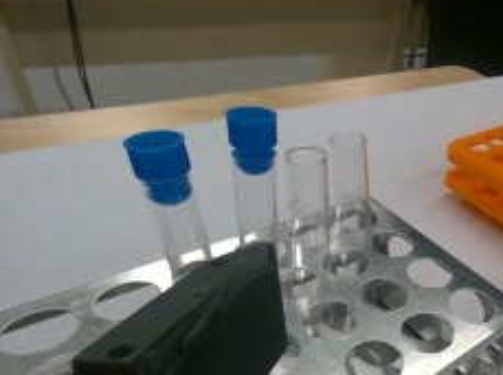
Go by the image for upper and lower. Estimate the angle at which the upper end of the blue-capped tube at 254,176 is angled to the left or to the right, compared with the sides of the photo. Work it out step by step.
Ends: upper 249,105; lower 259,243
Result: left by 4 degrees
